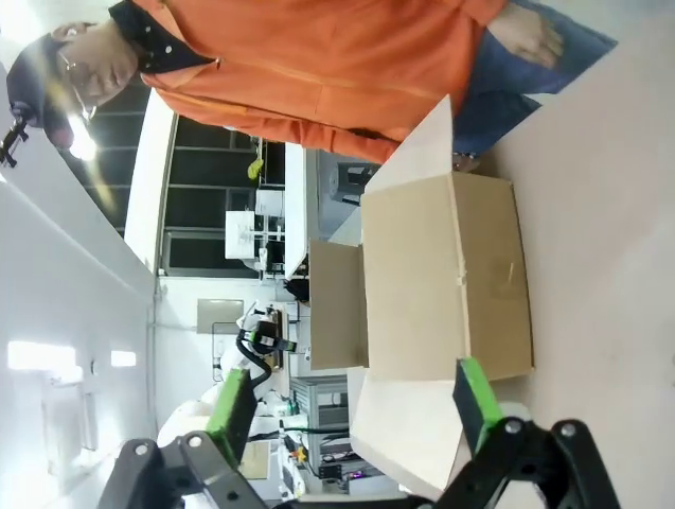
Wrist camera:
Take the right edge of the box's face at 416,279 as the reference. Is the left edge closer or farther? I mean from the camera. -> farther
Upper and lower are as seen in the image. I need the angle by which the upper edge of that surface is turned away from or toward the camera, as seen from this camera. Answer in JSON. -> {"direction": "away", "degrees": 4}
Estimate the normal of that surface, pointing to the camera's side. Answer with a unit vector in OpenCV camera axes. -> (-0.85, -0.09, -0.52)
